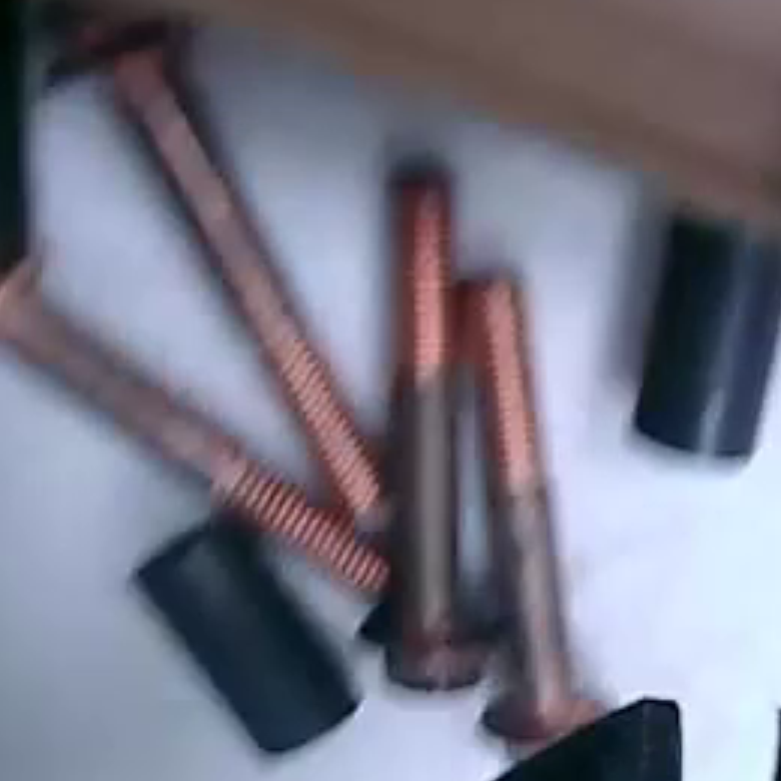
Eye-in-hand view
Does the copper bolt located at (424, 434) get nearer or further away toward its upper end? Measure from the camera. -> Nearer.
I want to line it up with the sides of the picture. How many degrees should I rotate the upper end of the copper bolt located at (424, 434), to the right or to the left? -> 0°.
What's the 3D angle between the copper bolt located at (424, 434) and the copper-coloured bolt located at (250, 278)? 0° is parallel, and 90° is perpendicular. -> 26°.
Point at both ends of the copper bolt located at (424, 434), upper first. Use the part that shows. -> (425, 170) and (422, 690)
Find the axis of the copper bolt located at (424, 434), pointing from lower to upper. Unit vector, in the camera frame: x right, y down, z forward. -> (0.01, -0.98, -0.18)
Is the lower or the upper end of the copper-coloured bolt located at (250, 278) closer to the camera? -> The upper end.
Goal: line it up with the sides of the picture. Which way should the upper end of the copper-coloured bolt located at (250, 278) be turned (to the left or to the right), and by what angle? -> Turn it to the right by 28°.
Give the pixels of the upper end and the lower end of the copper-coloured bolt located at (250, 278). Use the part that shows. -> (103, 3) and (381, 520)
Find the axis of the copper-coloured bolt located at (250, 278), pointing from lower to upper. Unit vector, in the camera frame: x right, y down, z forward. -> (-0.42, -0.87, -0.25)
